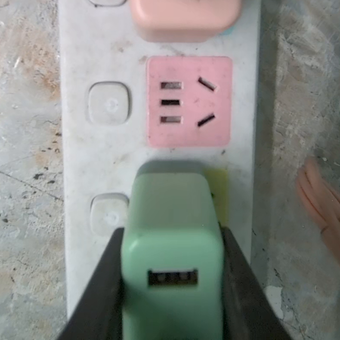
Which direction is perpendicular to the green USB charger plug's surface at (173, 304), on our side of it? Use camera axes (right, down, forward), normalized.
(0.02, 0.34, -0.94)
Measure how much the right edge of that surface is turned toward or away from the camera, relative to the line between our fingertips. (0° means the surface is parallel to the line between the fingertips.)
away from the camera by 1 degree
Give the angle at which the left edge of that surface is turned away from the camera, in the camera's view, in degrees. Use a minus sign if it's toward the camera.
-2
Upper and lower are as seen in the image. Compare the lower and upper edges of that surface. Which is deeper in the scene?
the lower edge
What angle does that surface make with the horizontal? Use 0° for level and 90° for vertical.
6 degrees
